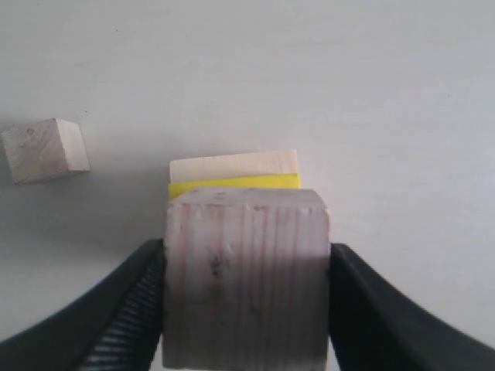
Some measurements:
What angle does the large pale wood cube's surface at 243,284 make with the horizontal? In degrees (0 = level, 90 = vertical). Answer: 4°
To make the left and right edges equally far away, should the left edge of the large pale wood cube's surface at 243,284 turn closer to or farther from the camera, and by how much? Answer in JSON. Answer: {"turn": "closer", "degrees": 1}
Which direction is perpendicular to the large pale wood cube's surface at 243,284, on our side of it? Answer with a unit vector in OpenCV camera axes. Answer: (-0.01, 0.01, -1.00)
